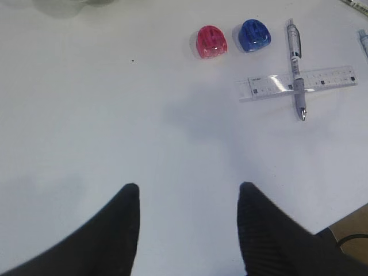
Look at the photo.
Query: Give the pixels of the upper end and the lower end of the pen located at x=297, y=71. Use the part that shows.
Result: x=291, y=18 and x=302, y=120
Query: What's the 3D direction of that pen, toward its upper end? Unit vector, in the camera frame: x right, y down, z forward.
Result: x=0.02, y=-0.96, z=0.27
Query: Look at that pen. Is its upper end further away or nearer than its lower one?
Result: Further away
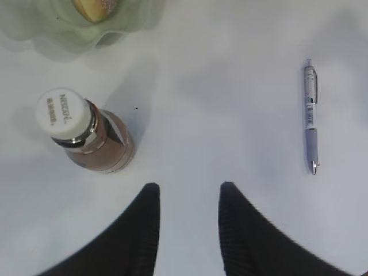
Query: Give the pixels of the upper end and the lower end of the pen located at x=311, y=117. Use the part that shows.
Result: x=310, y=59 and x=312, y=174
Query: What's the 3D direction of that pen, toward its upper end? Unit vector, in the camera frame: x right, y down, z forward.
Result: x=0.08, y=-0.98, z=0.18
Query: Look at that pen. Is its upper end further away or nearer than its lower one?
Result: Further away
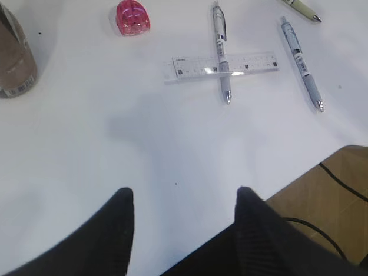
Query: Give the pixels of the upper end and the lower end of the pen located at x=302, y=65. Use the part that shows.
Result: x=282, y=17 and x=321, y=112
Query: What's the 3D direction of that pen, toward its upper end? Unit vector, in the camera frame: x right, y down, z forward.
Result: x=-0.29, y=-0.94, z=0.17
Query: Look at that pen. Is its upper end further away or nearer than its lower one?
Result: Further away
